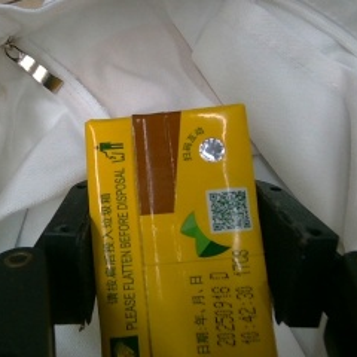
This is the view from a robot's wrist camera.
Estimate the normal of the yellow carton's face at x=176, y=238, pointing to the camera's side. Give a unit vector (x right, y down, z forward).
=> (0.10, -0.14, -0.99)
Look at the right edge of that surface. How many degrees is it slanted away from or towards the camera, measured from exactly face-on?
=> away by 5°
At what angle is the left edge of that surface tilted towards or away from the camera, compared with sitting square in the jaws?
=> away by 1°
